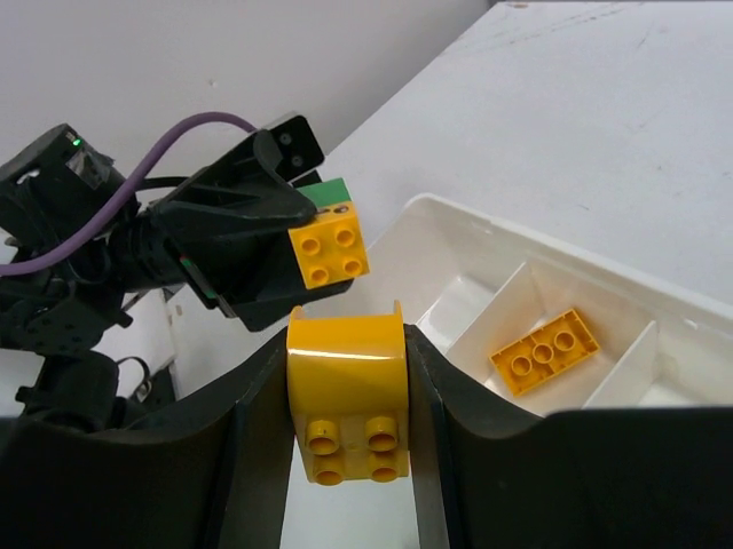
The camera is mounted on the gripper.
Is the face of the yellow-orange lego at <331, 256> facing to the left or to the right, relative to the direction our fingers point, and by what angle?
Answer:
To the right by 4°
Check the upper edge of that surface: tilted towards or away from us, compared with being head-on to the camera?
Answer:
Towards us
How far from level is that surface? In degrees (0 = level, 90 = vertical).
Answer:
72°
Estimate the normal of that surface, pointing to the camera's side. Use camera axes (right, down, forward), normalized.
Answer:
x=0.06, y=0.42, z=-0.91
